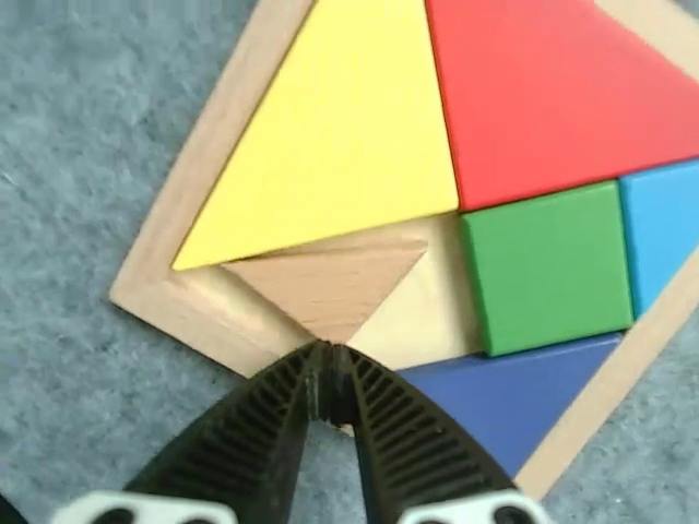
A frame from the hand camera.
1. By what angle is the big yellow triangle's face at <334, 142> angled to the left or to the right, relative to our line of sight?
4° left
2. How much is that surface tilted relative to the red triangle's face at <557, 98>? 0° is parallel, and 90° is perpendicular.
2°
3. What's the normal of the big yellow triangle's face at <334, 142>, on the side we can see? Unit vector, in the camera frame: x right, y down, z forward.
(-0.05, 0.24, -0.97)
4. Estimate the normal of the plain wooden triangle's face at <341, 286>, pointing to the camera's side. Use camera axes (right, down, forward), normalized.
(0.01, 0.17, -0.99)
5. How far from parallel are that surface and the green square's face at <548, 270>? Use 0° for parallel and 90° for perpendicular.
4°
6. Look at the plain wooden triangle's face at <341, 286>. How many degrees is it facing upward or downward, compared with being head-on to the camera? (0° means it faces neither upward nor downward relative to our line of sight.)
13° down
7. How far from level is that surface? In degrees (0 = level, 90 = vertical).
4°
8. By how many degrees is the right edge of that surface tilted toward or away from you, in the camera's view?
1° toward
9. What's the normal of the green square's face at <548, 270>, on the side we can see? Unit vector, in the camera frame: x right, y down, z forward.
(-0.03, 0.24, -0.97)
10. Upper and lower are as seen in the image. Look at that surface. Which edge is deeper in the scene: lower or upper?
Lower
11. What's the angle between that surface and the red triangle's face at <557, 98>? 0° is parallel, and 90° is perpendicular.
1°
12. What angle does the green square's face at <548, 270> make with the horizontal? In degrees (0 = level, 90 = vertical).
1°
